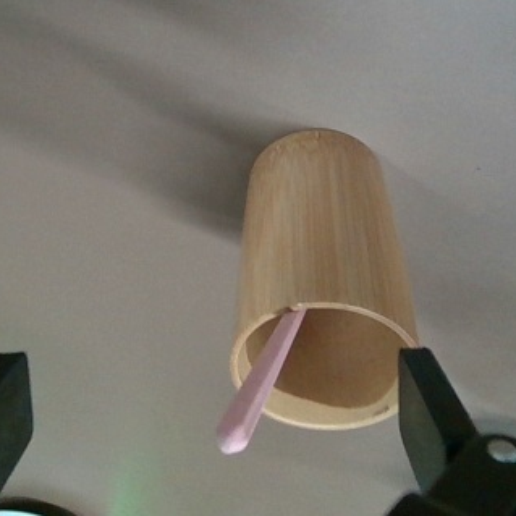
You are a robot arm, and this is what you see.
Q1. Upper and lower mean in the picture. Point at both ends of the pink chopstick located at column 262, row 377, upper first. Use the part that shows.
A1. column 299, row 306 and column 223, row 453

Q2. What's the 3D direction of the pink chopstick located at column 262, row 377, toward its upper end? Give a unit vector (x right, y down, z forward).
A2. x=0.26, y=-0.31, z=0.91

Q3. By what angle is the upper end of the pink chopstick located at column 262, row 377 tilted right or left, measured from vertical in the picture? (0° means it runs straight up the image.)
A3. Right by 27°

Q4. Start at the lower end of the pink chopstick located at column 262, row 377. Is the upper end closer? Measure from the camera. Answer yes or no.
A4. No

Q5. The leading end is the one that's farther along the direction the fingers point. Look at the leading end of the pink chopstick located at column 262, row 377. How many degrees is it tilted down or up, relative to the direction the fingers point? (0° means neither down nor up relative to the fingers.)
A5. Up by 1°

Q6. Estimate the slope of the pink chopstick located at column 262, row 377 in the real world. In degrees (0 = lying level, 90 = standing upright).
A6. 63°

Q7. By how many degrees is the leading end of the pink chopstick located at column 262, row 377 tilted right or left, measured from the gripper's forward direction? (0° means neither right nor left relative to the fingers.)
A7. Right by 16°

